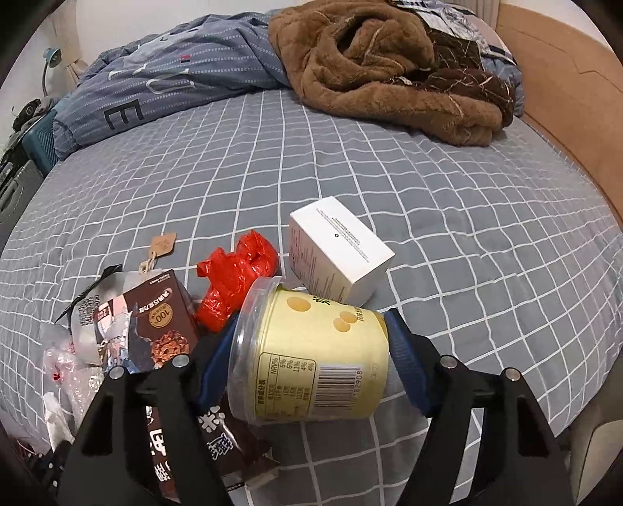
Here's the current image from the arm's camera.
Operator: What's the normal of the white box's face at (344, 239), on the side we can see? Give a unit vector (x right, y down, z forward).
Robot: x=0.04, y=-0.57, z=-0.82
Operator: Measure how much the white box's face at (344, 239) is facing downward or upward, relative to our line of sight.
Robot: Upward by 39°
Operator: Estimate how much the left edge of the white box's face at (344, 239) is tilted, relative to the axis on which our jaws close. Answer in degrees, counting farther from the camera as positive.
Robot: -3
